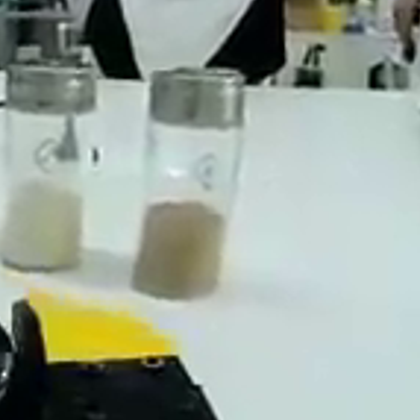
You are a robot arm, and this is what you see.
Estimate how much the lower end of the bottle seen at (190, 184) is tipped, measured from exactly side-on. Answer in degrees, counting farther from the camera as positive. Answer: 17
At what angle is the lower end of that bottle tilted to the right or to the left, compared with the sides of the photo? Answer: 7° to the left.
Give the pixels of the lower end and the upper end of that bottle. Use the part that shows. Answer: (172, 298) and (200, 69)
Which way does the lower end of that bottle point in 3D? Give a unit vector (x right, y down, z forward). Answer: x=-0.11, y=0.94, z=0.32
